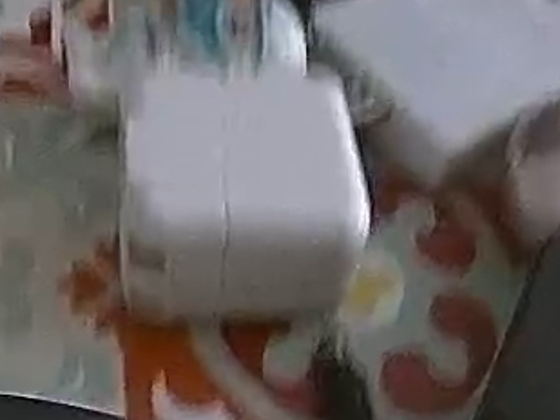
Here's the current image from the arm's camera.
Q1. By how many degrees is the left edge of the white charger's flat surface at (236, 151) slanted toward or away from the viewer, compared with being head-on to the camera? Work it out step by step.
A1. Normal (right, down, forward): (0.14, -0.65, -0.75)
Result: 9° toward

